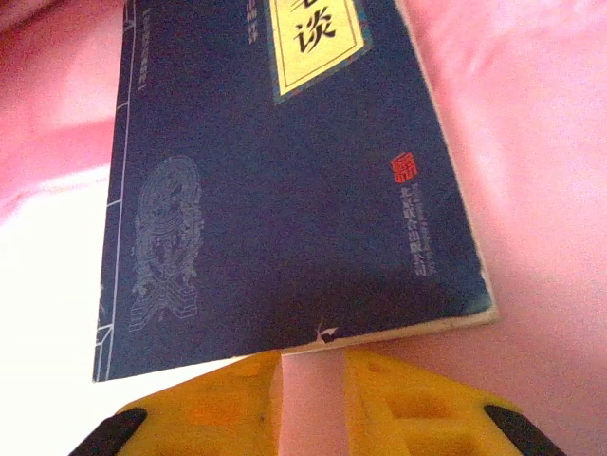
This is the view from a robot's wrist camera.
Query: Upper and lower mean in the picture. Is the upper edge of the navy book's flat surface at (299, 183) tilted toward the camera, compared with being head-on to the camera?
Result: no
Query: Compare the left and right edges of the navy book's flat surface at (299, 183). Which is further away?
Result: left
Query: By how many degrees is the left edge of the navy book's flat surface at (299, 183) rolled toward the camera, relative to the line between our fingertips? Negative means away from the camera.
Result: -26
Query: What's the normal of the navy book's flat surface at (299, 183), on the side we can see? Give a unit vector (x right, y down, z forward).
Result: (-0.45, -0.26, -0.85)
